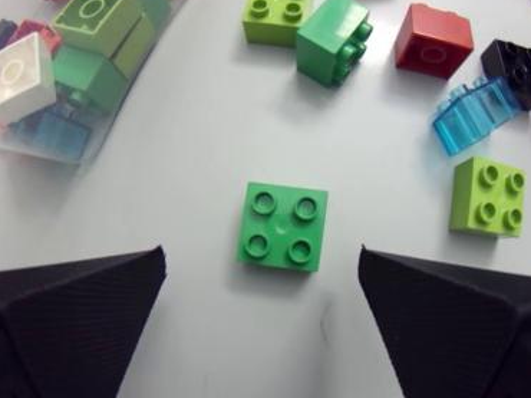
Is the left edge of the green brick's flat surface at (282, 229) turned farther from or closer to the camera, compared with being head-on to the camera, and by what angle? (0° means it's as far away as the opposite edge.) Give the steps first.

Normal (right, down, forward): (-0.05, -0.12, -0.99)
Result: 0°

